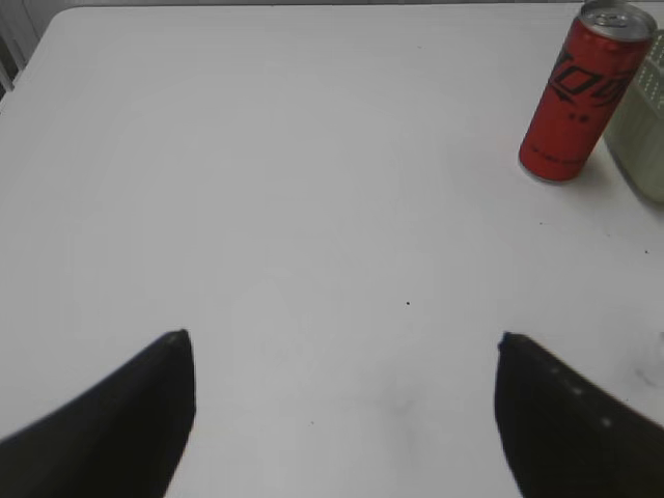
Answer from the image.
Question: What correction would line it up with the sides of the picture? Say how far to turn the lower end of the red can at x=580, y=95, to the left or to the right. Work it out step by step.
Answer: Ends: lower x=541, y=179; upper x=623, y=0
Result: turn it 25 deg to the right

